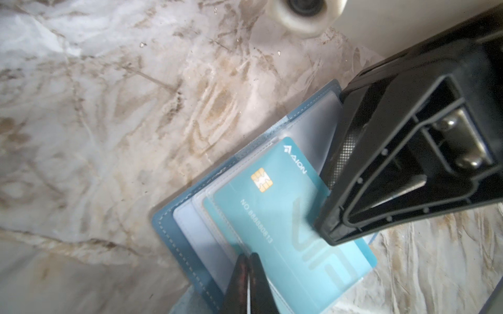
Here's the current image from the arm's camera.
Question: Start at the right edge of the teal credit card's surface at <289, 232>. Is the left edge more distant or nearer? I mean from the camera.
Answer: Nearer.

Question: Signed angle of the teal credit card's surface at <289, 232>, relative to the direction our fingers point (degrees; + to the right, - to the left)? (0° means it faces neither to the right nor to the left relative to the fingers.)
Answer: 5

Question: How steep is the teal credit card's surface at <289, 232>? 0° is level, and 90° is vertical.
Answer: 15°.

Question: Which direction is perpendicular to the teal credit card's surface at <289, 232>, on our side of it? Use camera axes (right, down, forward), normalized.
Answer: (0.10, -0.13, -0.99)

